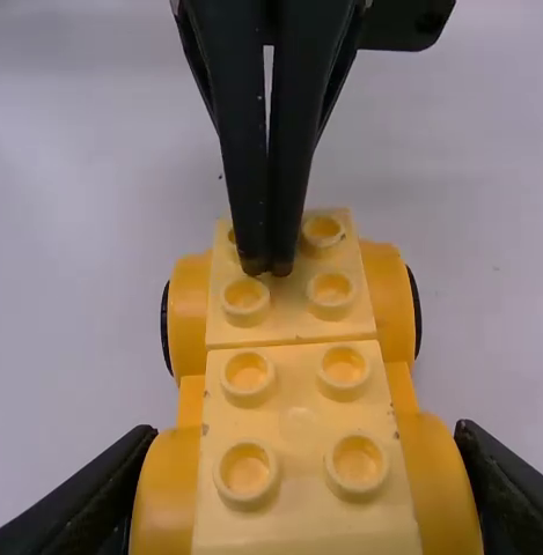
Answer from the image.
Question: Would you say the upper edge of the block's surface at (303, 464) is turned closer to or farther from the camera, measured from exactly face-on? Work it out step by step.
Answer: Normal (right, down, forward): (-0.08, -0.66, -0.75)
Result: farther

